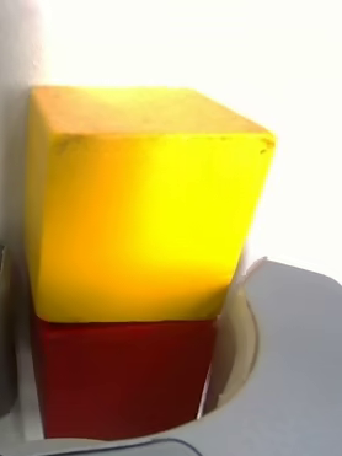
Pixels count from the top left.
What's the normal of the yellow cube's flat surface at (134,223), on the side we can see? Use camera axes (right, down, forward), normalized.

x=0.25, y=0.43, z=-0.87

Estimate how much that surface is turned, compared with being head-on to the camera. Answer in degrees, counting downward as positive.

25

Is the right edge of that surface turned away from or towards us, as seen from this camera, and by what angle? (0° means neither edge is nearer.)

away by 12°

